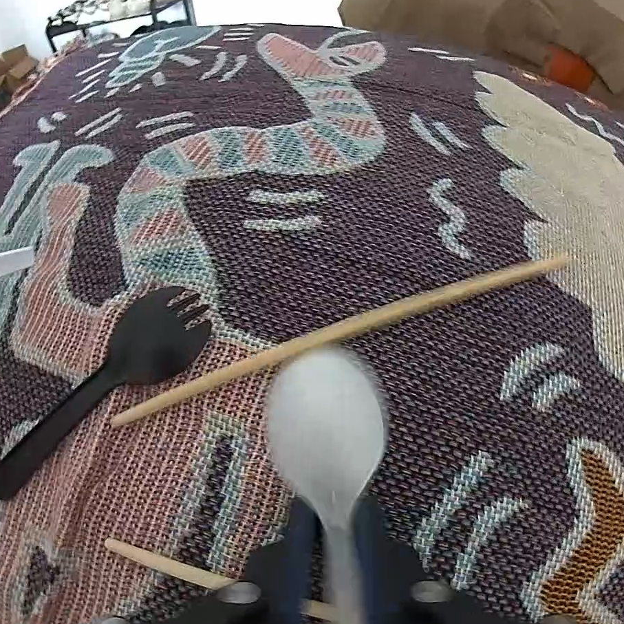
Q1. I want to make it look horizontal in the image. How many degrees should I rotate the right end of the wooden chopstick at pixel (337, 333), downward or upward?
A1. Turn it downward by 20 degrees

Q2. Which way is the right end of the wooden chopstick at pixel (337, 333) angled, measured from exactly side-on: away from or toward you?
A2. Away from me

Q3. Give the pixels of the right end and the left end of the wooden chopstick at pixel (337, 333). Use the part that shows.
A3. (567, 258) and (111, 422)

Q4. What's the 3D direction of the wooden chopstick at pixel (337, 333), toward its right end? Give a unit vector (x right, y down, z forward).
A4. x=0.93, y=-0.33, z=0.17

